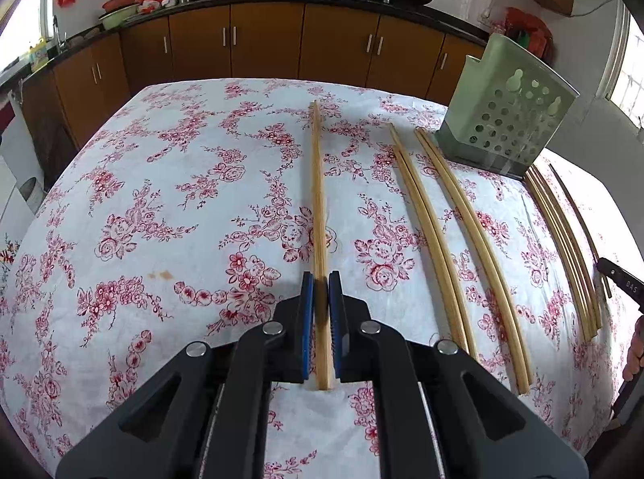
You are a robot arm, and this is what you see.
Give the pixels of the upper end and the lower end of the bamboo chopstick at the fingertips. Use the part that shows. (315,100) and (324,389)
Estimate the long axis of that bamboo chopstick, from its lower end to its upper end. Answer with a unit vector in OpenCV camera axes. (-0.03, -0.81, 0.59)
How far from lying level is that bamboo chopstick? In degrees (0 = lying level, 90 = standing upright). 3°.
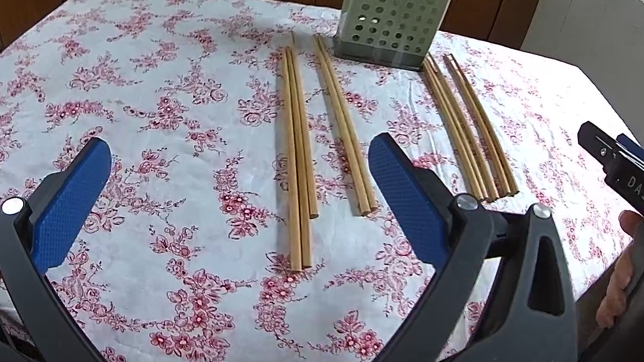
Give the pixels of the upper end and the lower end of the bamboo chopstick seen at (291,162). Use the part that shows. (283,52) and (295,270)
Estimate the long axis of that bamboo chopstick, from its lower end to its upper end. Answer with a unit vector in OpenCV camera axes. (-0.12, -0.82, 0.55)
